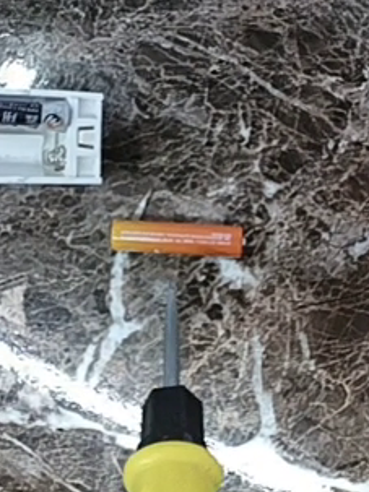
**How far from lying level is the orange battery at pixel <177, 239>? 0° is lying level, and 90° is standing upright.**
2°.

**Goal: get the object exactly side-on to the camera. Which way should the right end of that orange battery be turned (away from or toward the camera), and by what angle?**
Turn it 7° away from the camera.

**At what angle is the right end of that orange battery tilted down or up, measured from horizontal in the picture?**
4° down.

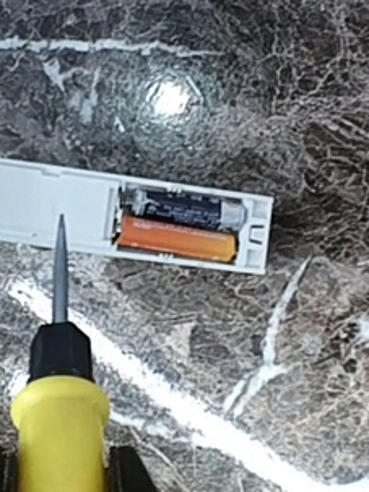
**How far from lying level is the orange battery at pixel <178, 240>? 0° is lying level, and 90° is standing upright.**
35°.

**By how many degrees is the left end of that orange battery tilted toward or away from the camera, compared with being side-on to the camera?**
16° toward.

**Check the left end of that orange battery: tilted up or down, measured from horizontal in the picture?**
Up.

